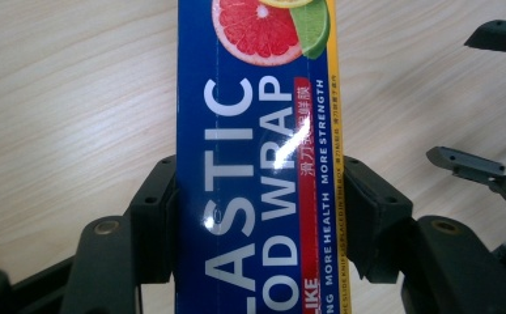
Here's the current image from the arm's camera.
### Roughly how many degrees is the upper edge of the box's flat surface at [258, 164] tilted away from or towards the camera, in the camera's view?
6 degrees away from the camera

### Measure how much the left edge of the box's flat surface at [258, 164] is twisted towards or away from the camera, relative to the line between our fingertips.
2 degrees towards the camera

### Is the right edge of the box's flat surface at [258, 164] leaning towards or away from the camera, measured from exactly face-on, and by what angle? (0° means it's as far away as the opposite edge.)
7 degrees away from the camera

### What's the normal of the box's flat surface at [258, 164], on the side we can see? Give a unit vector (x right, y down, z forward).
x=0.11, y=-0.13, z=-0.99

